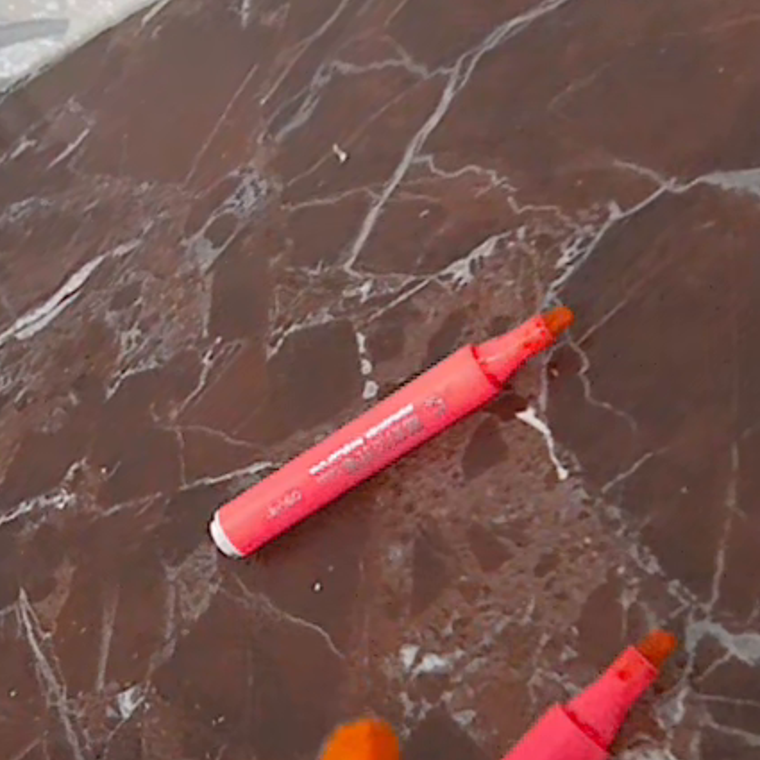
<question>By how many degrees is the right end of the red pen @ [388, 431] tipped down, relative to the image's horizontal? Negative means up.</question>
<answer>-33</answer>
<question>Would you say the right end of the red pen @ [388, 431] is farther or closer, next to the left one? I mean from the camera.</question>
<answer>closer</answer>
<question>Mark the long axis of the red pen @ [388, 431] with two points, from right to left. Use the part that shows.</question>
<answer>[570, 312] and [215, 544]</answer>
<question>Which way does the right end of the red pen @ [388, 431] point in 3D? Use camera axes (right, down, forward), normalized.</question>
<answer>(0.80, -0.51, -0.31)</answer>
